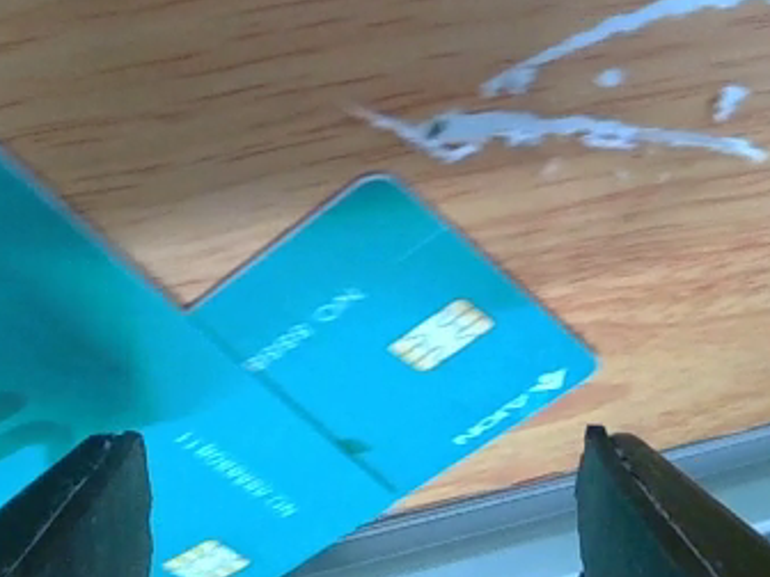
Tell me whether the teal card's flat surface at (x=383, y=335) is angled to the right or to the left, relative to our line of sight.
to the right
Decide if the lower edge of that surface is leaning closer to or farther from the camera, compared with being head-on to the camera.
farther from the camera
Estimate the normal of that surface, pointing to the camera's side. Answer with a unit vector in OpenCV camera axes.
x=0.28, y=0.72, z=-0.63
